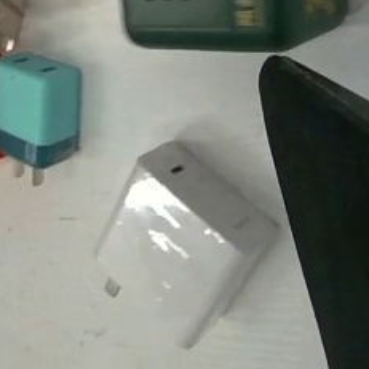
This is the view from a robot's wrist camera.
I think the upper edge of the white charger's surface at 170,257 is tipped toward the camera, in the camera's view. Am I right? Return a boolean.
true
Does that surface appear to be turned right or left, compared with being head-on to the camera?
left
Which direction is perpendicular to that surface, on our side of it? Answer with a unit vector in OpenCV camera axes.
[-0.53, 0.33, -0.78]
